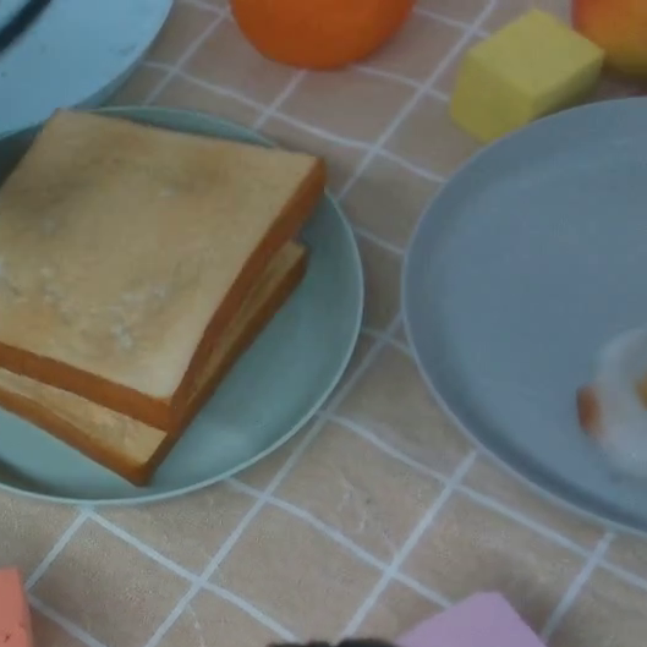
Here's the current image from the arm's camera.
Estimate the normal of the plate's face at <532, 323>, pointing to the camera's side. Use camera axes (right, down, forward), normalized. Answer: x=0.12, y=-0.56, z=-0.82
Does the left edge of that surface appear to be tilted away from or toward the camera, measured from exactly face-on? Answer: Toward the camera
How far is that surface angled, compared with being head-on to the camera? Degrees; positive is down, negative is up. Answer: -35
